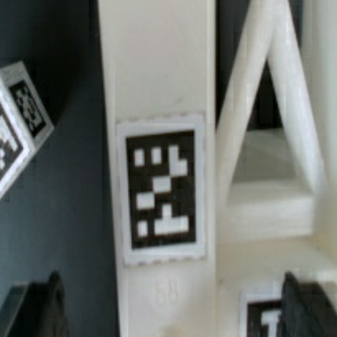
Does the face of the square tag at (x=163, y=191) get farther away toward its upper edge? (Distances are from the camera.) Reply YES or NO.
NO
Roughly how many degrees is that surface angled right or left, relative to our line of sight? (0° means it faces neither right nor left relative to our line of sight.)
Right by 2 deg.
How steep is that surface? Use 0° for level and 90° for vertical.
2 deg.
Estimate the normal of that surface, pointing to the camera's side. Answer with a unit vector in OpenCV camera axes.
(0.06, 0.29, -0.96)
